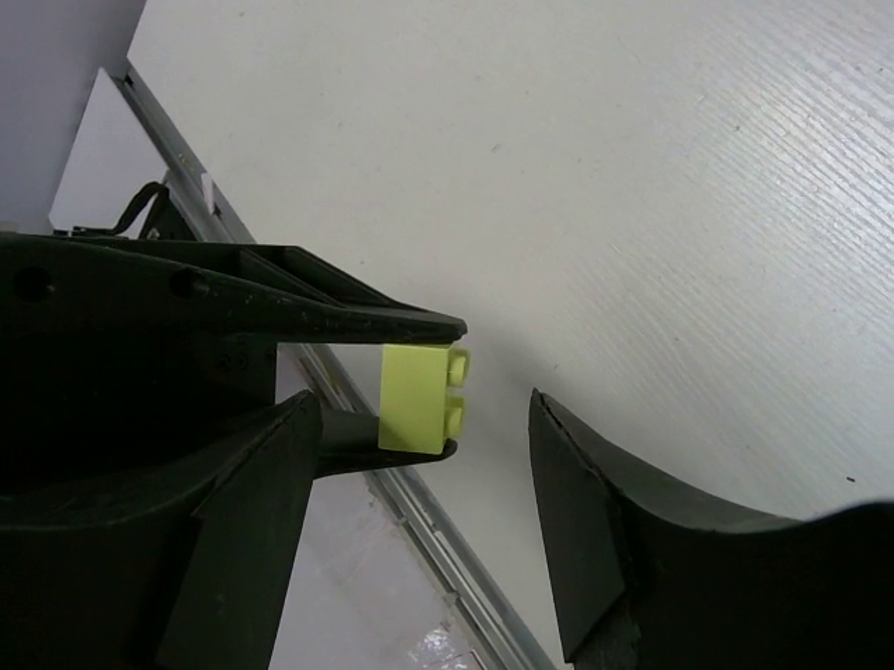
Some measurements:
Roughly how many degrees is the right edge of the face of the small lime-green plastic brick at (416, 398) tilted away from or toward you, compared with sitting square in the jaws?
6 degrees toward

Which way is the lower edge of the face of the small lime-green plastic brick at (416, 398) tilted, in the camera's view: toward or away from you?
Away

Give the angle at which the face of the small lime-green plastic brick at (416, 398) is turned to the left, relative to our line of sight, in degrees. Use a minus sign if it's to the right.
10

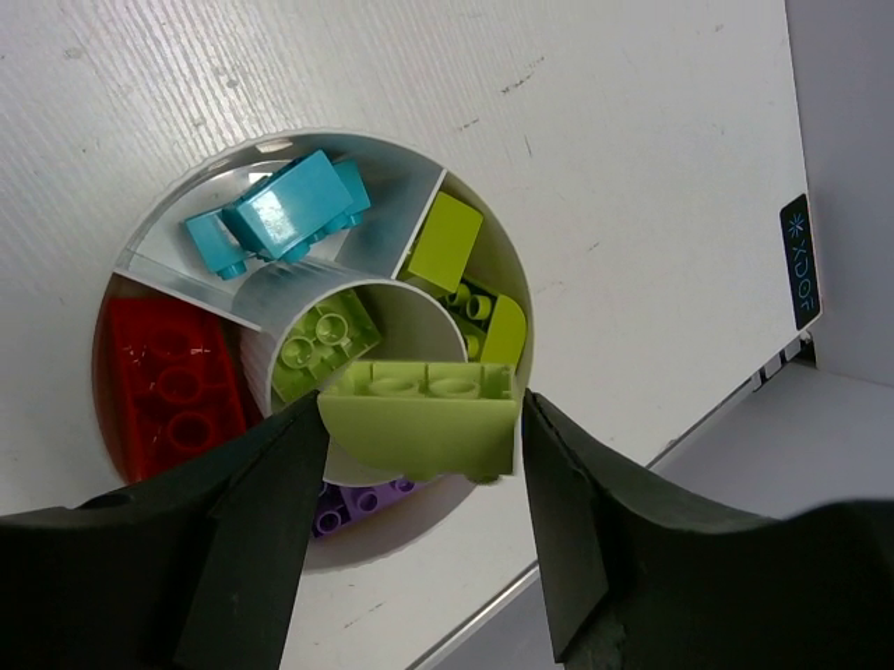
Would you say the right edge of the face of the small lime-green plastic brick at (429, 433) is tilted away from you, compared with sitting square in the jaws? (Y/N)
N

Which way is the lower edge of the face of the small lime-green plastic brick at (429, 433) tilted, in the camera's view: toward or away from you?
Away

